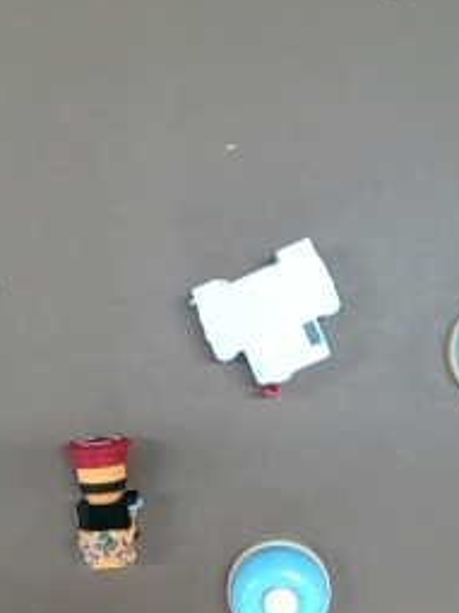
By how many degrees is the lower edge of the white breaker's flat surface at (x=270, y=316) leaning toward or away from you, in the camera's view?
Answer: 3 deg toward me
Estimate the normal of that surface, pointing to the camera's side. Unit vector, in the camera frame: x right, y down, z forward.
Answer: (-0.03, -0.05, -1.00)
